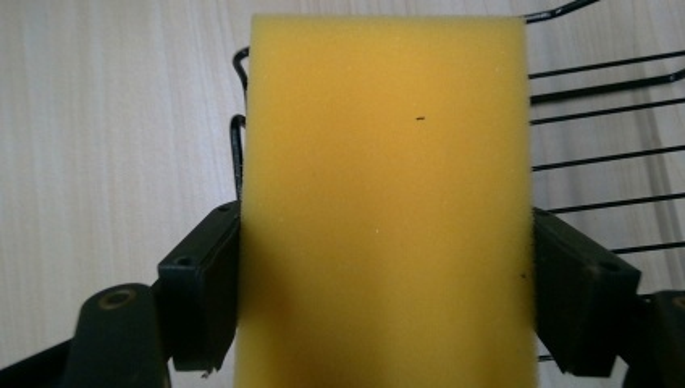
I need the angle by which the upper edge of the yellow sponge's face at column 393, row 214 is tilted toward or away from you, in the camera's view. away by 1 degree
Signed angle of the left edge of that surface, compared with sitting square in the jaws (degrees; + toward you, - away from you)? -1
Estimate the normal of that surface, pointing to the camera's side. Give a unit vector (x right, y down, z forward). x=0.00, y=-0.08, z=-1.00
